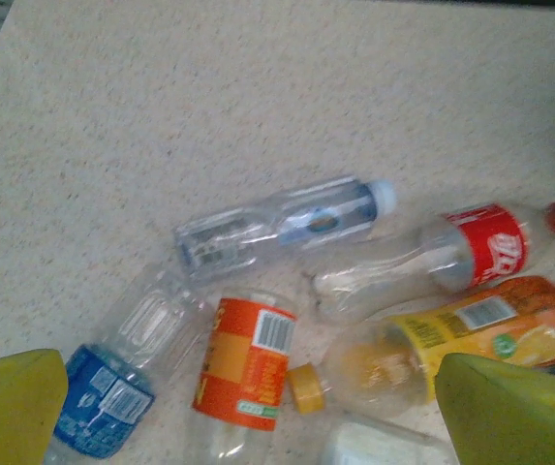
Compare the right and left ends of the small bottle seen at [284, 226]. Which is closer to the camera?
left
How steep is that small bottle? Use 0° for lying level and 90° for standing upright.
3°
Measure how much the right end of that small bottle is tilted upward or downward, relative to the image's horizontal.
17° up
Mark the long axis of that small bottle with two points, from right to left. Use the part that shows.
[394, 193] and [179, 257]
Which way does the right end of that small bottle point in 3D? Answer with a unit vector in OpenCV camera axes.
(0.92, -0.28, 0.27)
